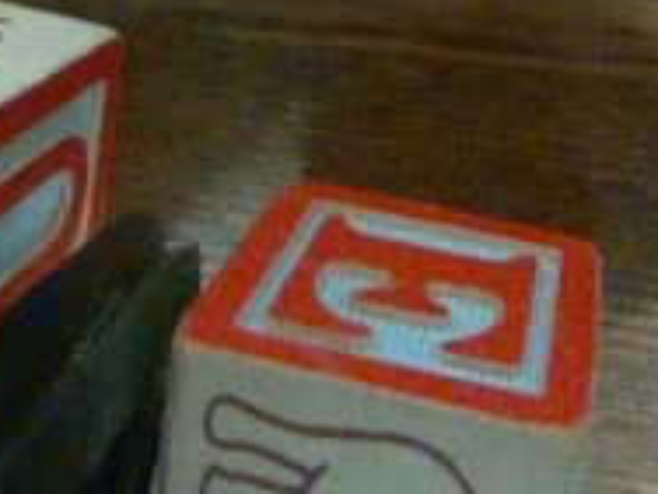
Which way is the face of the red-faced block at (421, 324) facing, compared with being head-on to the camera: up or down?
Up
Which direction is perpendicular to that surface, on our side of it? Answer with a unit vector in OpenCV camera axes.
(0.14, -0.90, -0.42)
